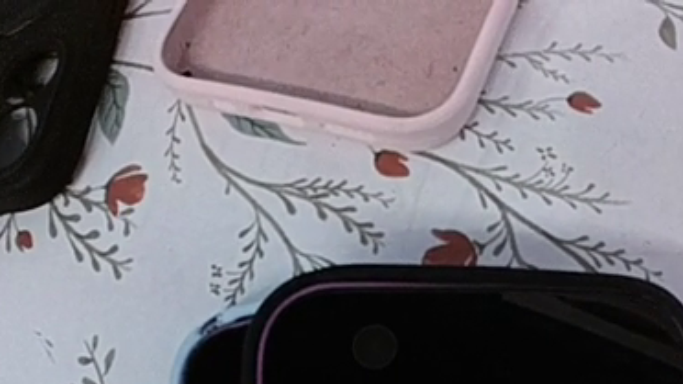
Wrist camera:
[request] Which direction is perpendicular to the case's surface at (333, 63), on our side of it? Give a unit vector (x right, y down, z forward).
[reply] [-0.20, -0.39, -0.90]
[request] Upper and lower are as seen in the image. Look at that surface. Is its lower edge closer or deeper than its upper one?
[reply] Closer.
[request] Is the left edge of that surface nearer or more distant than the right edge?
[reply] More distant.
